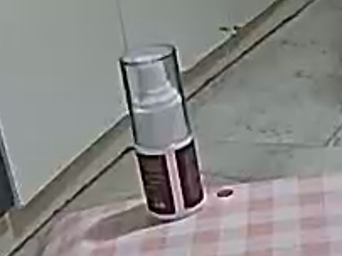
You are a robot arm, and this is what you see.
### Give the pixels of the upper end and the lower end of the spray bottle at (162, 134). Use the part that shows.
(146, 49) and (178, 218)

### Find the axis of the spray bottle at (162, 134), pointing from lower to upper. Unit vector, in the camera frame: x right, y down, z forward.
[-0.19, -0.96, -0.20]

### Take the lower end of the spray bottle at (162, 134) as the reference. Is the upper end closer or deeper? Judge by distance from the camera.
Closer.

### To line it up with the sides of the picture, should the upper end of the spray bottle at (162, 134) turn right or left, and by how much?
Turn it right by 11°.

